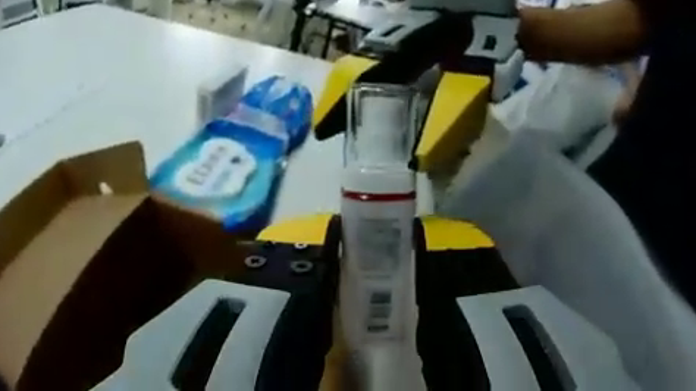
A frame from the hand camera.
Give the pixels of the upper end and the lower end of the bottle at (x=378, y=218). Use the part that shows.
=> (x=377, y=84) and (x=379, y=349)
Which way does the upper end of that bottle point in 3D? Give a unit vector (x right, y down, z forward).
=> x=0.01, y=-1.00, z=0.01
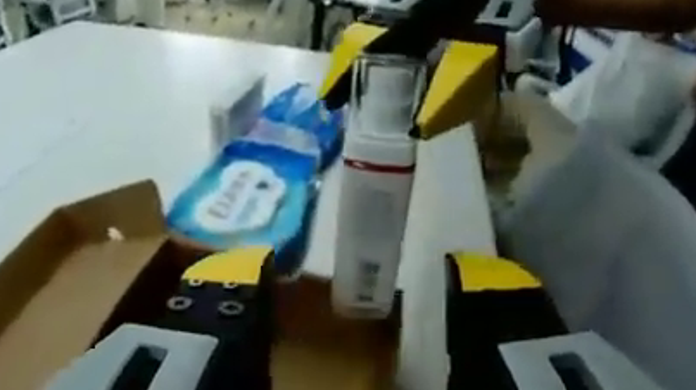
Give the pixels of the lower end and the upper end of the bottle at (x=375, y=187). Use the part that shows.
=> (x=359, y=317) and (x=390, y=55)
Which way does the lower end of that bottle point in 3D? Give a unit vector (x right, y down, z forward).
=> x=-0.09, y=0.93, z=0.36
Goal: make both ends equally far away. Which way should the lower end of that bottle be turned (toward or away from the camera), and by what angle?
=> turn it 23° toward the camera
